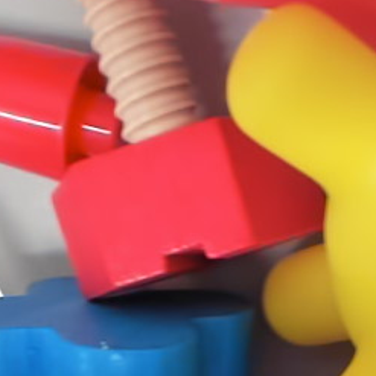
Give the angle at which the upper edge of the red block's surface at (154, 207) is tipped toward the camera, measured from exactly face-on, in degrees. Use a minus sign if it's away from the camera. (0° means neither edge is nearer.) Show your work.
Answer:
Normal (right, down, forward): [-0.35, -0.09, -0.93]
Result: -4
